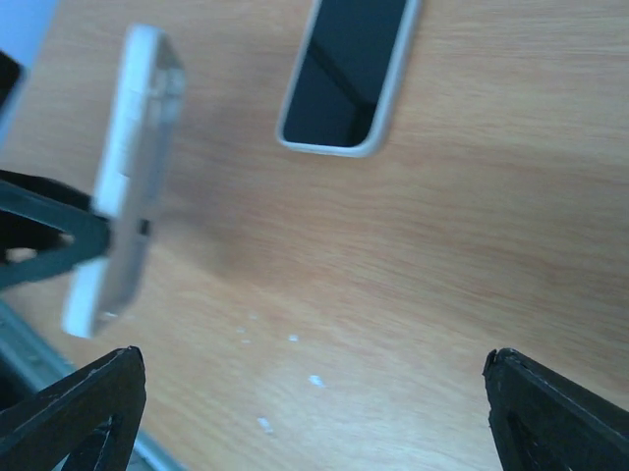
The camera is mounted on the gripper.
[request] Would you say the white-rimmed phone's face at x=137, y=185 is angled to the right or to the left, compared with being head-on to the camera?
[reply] Right
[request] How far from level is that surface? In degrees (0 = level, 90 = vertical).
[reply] 47°
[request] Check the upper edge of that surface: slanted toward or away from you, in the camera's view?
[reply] Toward
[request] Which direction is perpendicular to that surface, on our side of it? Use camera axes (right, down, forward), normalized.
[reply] x=0.95, y=0.23, z=0.20
